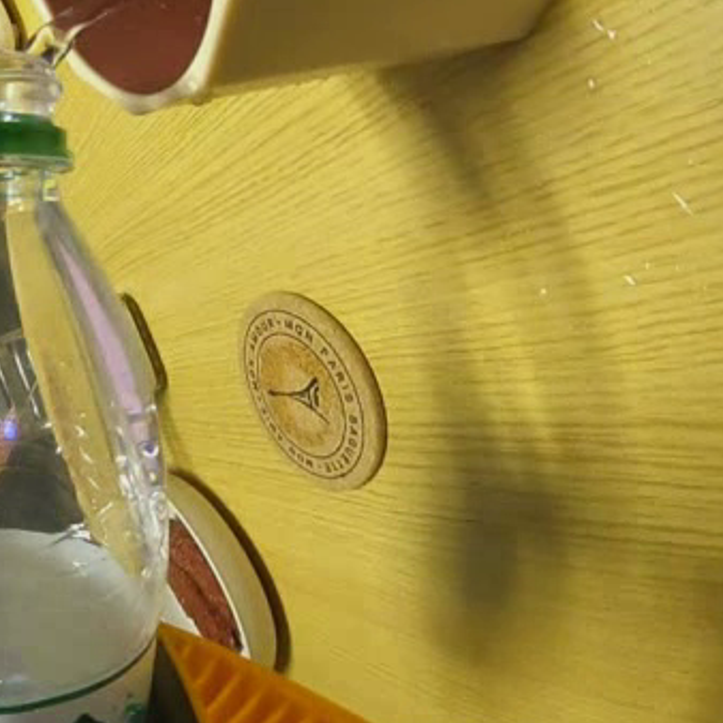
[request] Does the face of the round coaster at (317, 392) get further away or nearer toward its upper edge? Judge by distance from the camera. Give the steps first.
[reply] Normal (right, down, forward): (-0.77, 0.36, -0.53)
Result: nearer
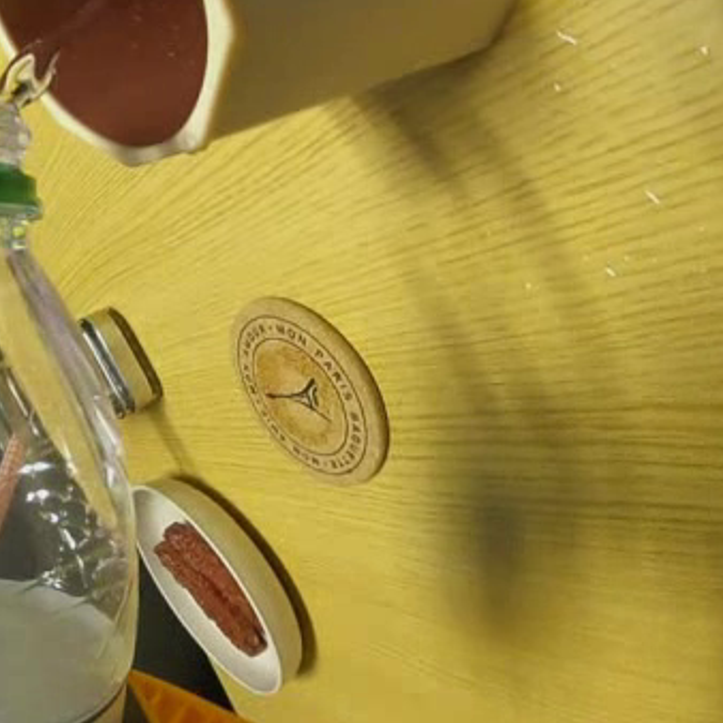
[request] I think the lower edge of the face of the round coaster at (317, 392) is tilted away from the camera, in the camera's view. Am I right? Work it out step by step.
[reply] Normal (right, down, forward): (-0.70, 0.44, -0.56)
Result: yep
